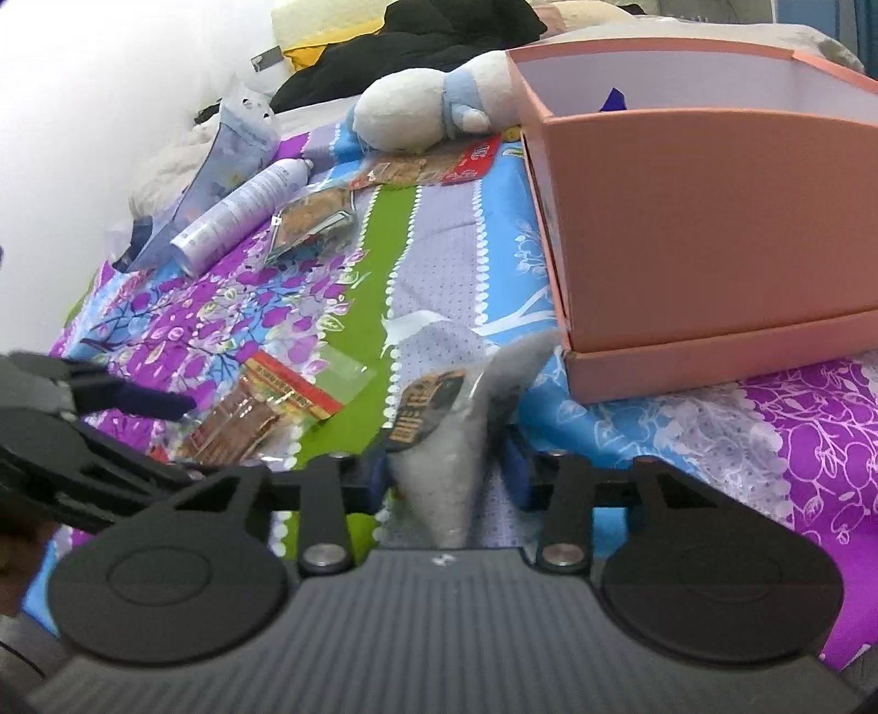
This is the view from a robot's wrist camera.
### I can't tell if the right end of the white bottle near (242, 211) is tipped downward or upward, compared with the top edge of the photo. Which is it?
up

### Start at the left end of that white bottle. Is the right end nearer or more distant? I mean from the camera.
more distant

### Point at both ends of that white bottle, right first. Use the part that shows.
(309, 160) and (179, 267)

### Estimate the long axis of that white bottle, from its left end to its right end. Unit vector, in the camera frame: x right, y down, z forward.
x=0.46, y=-0.74, z=0.49

